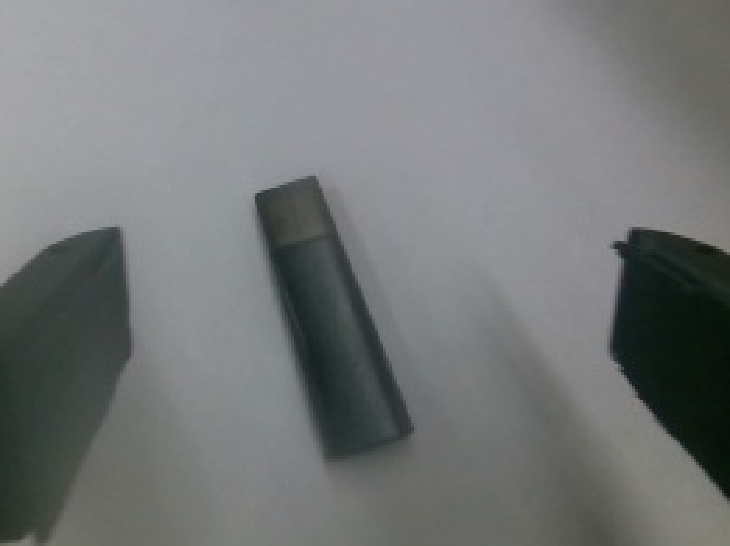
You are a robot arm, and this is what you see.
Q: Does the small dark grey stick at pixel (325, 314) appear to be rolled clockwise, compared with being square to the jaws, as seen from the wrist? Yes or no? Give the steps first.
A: Ends: upper (277, 187); lower (375, 449)
Axis, lower to upper (right, down, forward): x=-0.36, y=-0.88, z=0.31
Fingers: x=-0.08, y=-0.39, z=0.92
Result: no
